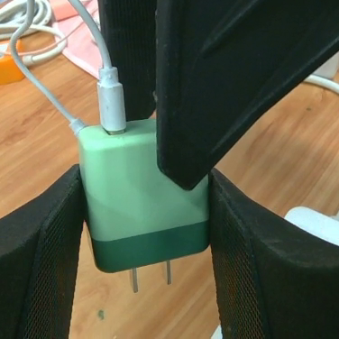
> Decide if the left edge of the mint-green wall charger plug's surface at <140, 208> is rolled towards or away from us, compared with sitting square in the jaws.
Towards.
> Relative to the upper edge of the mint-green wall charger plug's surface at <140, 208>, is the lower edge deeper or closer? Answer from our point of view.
Deeper.
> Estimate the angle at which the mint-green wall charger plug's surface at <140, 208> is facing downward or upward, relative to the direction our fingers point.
40° up.
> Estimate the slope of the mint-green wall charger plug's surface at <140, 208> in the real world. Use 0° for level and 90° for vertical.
61°.
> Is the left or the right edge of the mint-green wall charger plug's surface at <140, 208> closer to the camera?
Left.
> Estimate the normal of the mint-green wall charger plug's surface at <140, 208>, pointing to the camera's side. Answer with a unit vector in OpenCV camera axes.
x=0.21, y=0.28, z=-0.94
